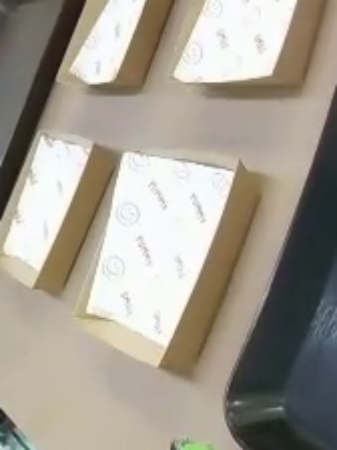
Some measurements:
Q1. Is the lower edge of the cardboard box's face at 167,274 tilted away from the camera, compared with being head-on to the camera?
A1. No.

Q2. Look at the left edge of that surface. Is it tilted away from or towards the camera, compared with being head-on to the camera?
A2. Away.

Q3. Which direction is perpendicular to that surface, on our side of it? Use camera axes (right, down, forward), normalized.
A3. [-0.71, -0.33, -0.62]

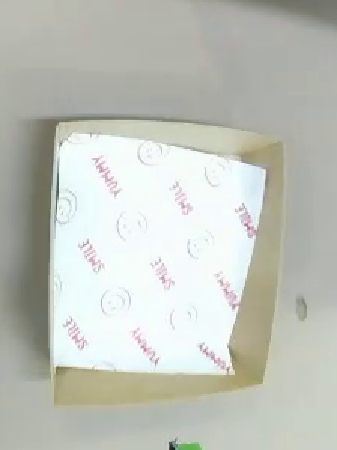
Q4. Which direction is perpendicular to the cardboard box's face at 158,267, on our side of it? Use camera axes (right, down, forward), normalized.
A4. [0.41, 0.11, -0.91]

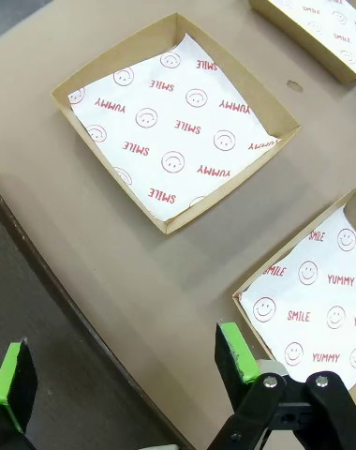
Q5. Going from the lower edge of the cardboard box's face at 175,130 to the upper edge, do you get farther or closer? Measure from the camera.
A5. Farther.

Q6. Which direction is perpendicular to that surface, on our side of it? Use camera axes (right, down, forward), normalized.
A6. [0.05, -0.15, -0.99]

